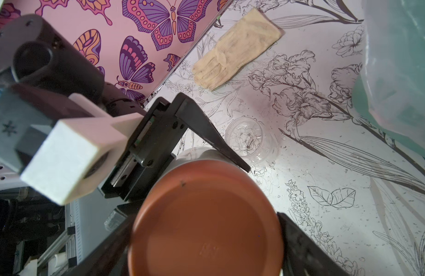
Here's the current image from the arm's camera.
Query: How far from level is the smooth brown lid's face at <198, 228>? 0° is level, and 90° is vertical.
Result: 37°
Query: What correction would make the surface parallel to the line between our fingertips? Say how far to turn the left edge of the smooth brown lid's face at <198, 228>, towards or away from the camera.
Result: turn it away from the camera by 3°
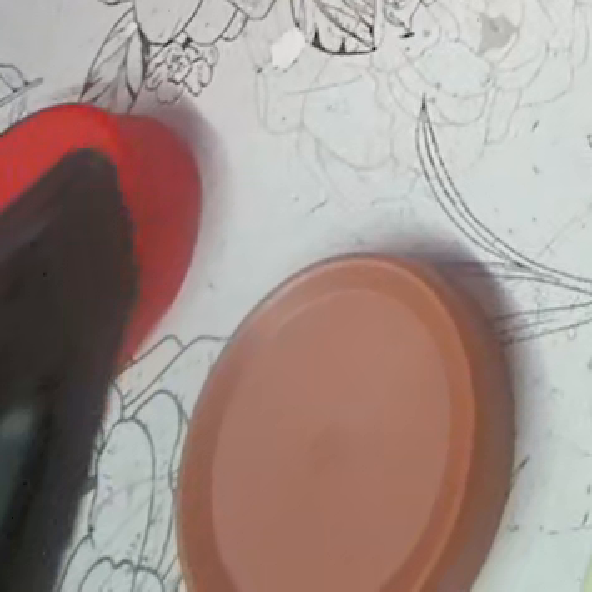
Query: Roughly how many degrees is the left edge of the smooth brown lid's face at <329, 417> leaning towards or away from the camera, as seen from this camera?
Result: away by 26°
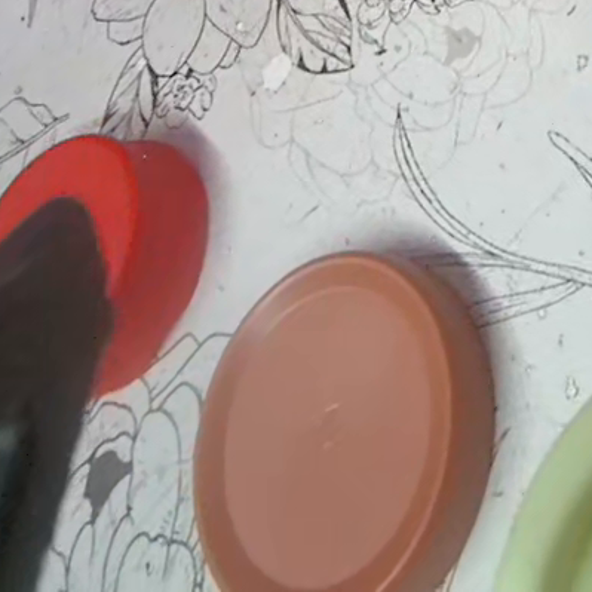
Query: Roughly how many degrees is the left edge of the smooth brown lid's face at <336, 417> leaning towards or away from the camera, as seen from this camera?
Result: away by 30°
